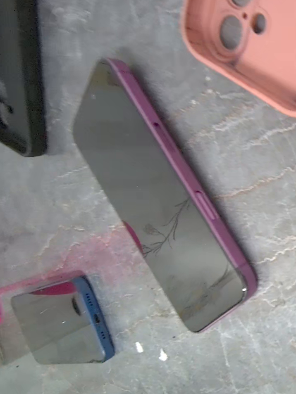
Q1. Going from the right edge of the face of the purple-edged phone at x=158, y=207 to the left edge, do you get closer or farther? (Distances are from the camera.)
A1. farther

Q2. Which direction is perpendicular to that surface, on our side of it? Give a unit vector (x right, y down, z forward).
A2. [-0.86, 0.23, -0.46]

